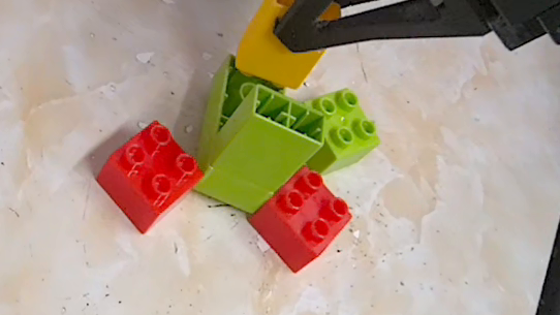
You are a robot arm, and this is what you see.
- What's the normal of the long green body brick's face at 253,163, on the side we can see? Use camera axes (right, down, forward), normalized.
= [0.01, 0.73, -0.69]
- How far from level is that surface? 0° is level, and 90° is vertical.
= 83 deg.
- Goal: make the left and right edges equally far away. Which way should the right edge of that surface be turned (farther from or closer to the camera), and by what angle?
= Turn it 2 deg farther from the camera.
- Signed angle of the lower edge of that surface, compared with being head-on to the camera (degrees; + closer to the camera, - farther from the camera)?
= -47
